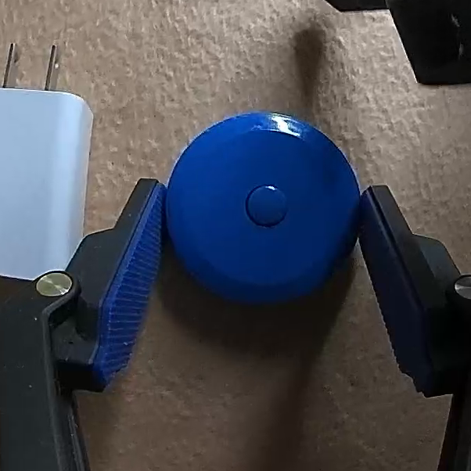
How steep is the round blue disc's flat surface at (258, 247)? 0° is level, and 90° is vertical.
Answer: 4 degrees
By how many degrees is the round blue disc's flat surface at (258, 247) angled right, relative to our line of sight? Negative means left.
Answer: 3
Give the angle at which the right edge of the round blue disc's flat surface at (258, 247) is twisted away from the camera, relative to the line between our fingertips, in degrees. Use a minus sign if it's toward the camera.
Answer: 3
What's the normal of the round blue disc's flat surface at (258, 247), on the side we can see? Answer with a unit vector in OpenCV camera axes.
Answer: [0.01, -0.01, -1.00]
